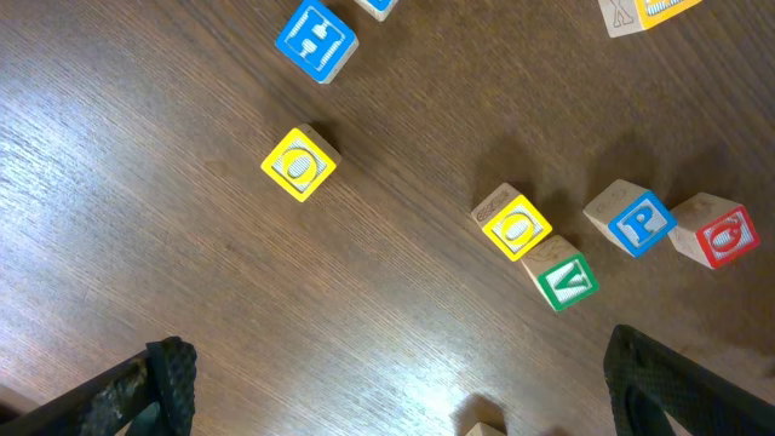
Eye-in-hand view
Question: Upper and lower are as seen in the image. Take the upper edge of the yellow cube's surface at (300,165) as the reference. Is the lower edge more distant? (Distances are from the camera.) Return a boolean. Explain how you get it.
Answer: Normal (right, down, forward): x=0.01, y=0.30, z=-0.95
Result: True

